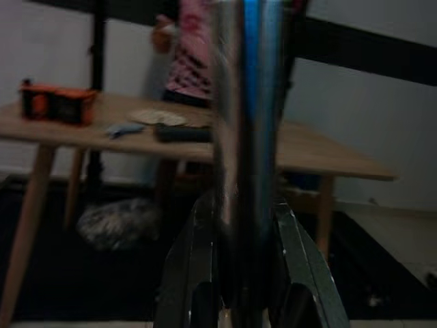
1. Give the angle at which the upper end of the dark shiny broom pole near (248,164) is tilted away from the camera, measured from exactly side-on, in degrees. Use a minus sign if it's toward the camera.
-11
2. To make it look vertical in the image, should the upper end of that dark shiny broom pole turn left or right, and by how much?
turn it 4° left
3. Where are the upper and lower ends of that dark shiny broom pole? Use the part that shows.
(260,0) and (236,327)
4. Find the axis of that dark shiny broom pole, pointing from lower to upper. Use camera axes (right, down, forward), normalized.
(0.06, -0.99, -0.14)
